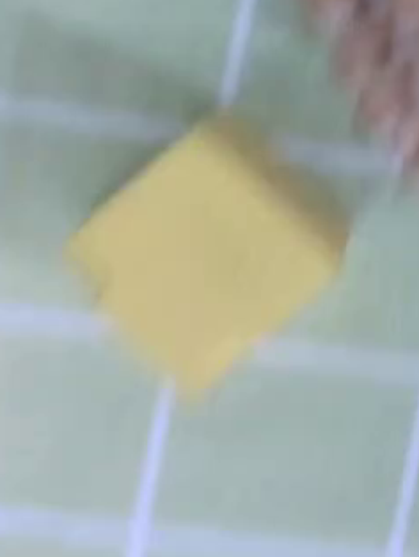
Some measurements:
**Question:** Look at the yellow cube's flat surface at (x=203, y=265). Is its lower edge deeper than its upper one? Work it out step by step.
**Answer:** Normal (right, down, forward): x=-0.11, y=0.28, z=-0.95
Result: Yes.

